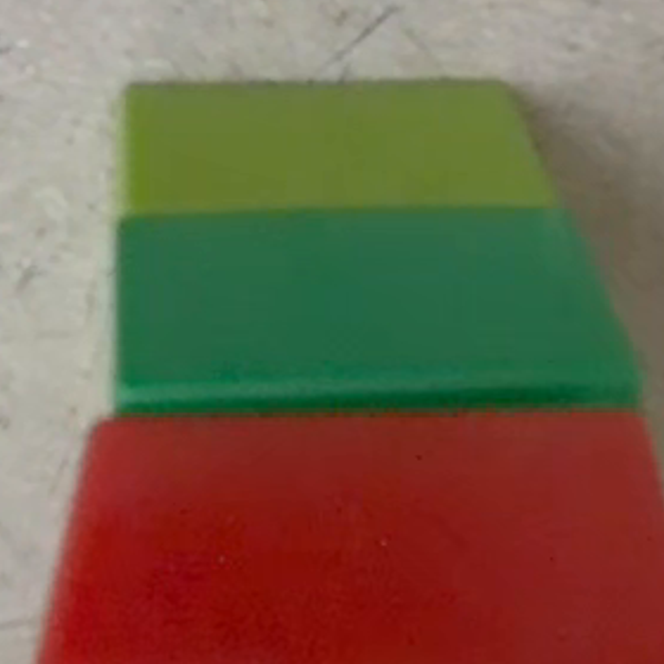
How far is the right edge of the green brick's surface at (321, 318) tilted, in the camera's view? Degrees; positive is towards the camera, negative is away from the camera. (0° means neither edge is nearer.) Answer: -1
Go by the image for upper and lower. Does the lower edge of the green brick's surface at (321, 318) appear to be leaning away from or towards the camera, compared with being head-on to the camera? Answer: Towards the camera
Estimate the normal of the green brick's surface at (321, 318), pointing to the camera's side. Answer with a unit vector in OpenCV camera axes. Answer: x=0.02, y=-0.82, z=-0.57
